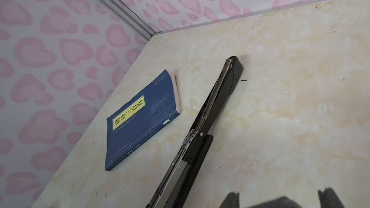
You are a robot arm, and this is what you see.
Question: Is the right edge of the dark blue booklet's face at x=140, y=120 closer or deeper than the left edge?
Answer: Closer

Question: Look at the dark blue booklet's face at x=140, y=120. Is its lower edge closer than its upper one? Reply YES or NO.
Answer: YES

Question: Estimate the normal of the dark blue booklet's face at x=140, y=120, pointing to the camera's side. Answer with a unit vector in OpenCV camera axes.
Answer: x=-0.68, y=-0.43, z=-0.59

